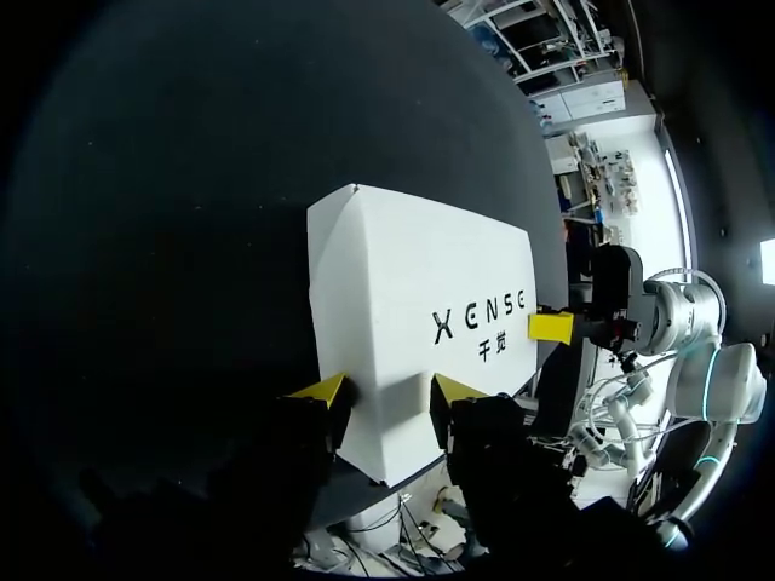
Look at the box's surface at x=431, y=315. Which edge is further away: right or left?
Right.

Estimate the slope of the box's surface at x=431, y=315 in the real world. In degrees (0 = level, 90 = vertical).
1 degree.

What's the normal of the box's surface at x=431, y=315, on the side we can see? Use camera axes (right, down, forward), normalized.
[0.65, -0.03, -0.76]

